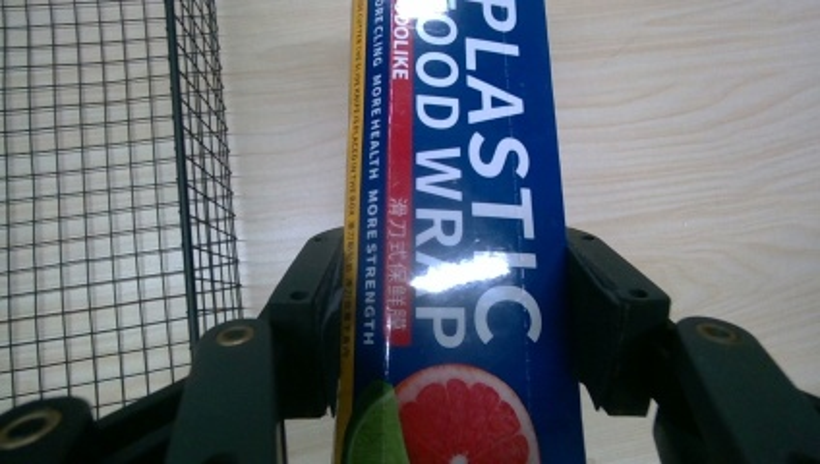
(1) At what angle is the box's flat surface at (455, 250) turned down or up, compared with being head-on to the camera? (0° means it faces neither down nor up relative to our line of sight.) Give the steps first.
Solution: Normal (right, down, forward): [0.17, -0.26, -0.95]
Result: up by 13 degrees
